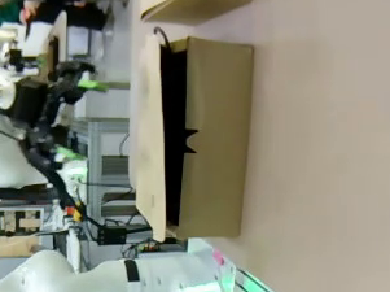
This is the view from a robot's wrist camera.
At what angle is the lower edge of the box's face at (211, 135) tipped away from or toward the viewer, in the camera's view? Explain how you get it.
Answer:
Normal (right, down, forward): (0.41, 0.11, -0.91)
Result: away by 6 degrees
